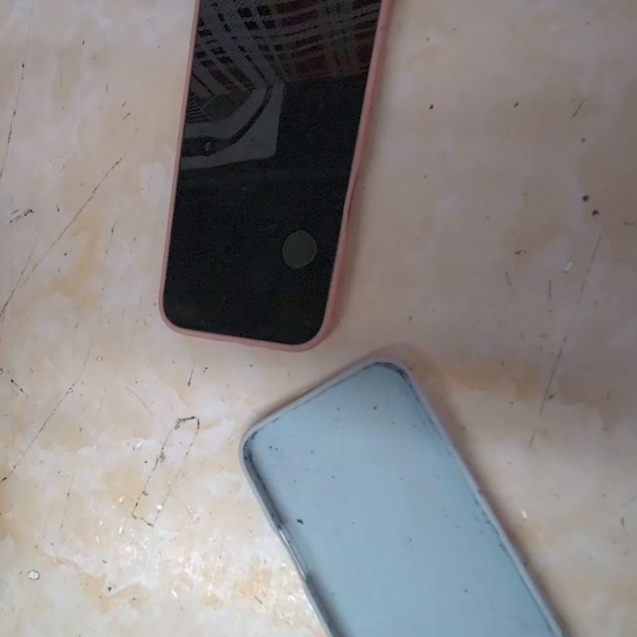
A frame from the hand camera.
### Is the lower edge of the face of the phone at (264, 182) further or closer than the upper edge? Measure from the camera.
Closer

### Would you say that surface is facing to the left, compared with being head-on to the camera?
Yes

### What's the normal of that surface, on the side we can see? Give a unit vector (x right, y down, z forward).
[-0.14, -0.07, -0.99]

